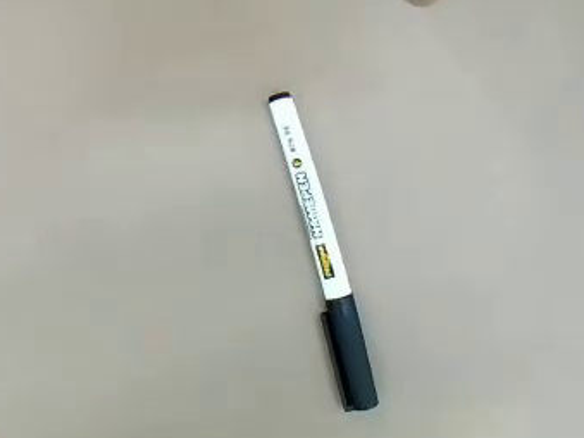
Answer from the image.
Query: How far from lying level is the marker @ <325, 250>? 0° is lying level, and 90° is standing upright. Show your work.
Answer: Ends: lower <364, 410>; upper <278, 93>
Axis, upper to lower (right, down, forward): [0.26, 0.96, -0.04]
Up: [0.09, -0.02, -1.00]
Result: 3 degrees
